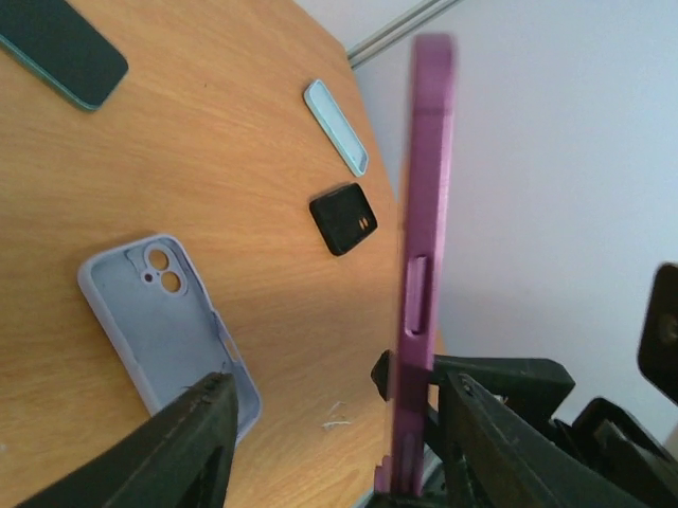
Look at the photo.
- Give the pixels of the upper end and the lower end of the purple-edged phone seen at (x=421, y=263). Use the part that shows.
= (x=438, y=34) and (x=403, y=494)
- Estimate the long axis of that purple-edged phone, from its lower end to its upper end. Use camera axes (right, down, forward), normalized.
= x=0.02, y=-0.97, z=-0.25
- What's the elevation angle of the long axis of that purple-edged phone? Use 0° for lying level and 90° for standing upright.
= 28 deg.
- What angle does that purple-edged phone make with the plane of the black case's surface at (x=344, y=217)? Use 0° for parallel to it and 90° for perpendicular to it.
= 25 deg.
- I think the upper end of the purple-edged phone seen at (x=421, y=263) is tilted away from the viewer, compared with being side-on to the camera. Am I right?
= No.
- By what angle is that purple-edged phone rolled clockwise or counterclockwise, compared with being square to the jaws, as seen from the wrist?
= CW by 1 deg.
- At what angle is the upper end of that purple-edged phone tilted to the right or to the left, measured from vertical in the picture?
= Right by 4 deg.
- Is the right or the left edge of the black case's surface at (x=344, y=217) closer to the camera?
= Left.
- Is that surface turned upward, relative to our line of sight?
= Yes.
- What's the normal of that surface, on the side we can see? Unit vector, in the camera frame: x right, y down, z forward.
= x=0.84, y=-0.29, z=-0.45
